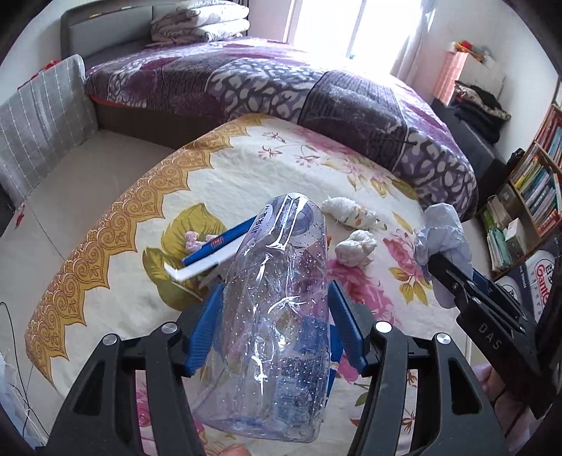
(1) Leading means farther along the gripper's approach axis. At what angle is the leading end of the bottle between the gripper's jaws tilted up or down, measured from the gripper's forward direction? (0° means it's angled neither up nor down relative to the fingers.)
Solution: up by 32 deg
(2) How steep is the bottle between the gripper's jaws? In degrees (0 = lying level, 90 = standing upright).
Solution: 7 deg
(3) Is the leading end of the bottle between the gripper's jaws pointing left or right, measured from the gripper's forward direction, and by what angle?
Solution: right by 9 deg
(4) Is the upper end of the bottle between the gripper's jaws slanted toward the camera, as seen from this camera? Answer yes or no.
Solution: no
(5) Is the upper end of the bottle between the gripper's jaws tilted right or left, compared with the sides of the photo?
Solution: right
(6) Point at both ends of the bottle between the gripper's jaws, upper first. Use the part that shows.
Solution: x=293, y=193 and x=258, y=438
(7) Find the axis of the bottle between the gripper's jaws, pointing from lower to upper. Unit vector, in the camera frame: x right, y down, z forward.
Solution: (0.11, -0.71, 0.69)
